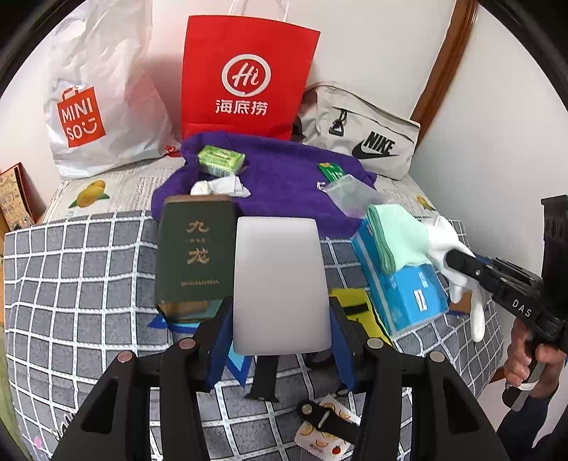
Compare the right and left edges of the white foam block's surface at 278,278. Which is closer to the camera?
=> Left
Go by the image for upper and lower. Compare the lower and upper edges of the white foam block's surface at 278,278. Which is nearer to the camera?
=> Lower
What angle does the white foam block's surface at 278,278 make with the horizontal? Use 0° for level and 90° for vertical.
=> 4°
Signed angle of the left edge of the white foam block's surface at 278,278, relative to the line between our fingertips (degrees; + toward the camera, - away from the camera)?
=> 9
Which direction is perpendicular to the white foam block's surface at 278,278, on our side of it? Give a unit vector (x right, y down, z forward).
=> x=0.19, y=-0.60, z=-0.77
